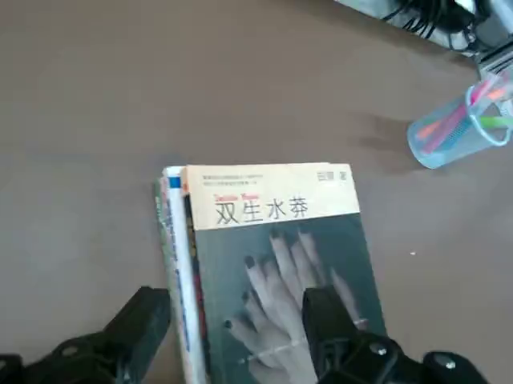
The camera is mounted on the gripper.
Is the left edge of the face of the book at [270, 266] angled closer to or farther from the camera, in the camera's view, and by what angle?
closer to the camera by 27°
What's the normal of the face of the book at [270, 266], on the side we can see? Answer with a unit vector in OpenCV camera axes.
x=0.41, y=-0.28, z=-0.86
